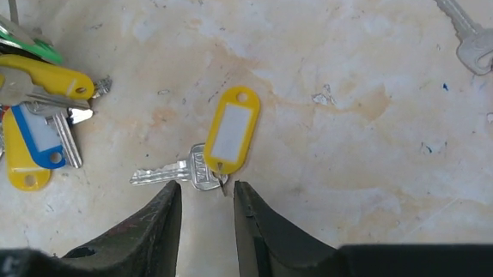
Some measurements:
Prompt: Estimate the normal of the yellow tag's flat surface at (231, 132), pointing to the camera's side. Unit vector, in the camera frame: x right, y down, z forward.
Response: [-0.02, -0.21, -0.98]

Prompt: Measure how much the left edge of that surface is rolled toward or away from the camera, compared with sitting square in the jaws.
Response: away by 7 degrees

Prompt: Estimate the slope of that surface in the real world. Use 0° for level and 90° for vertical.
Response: 2 degrees

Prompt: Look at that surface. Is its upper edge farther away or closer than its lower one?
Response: farther away

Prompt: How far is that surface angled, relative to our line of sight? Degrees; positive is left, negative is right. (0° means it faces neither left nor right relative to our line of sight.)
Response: 4

